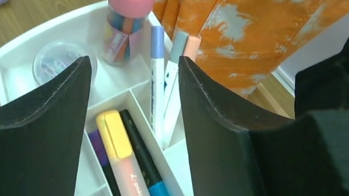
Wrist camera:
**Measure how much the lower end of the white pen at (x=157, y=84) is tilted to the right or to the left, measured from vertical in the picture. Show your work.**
Ends: lower (x=156, y=145); upper (x=158, y=26)
Result: Left by 1°.

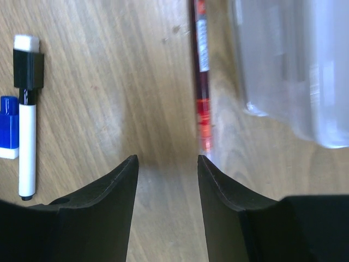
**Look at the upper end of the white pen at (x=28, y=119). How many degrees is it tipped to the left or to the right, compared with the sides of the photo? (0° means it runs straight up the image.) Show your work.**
Ends: upper (x=29, y=35); lower (x=26, y=200)
Result: Right by 1°.

